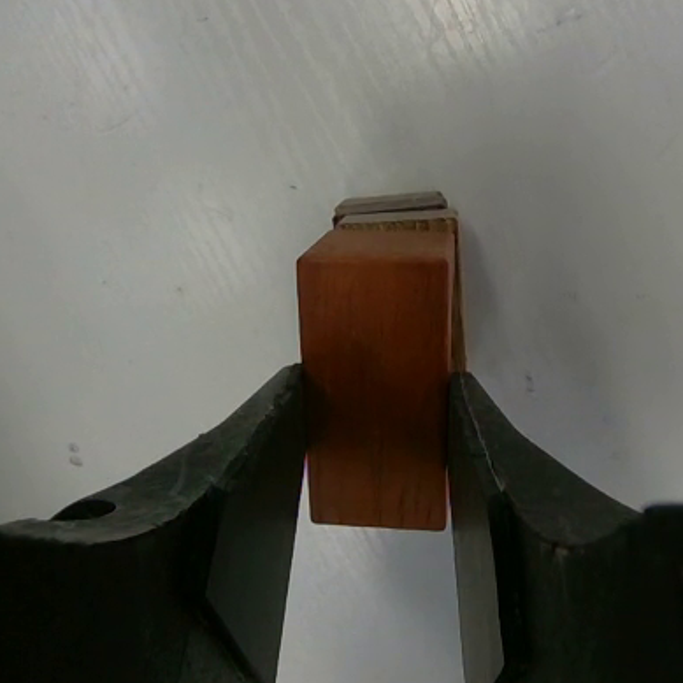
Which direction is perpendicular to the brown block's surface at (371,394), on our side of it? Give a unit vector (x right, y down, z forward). [-0.20, 0.30, -0.93]
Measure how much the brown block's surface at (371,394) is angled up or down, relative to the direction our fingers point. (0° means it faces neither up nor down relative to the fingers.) up by 36°
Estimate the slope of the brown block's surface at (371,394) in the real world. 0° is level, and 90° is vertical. 3°
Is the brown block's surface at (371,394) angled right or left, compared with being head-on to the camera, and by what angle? left by 10°
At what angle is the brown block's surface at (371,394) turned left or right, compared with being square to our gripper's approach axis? left by 8°
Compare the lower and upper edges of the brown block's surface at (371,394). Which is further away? the lower edge
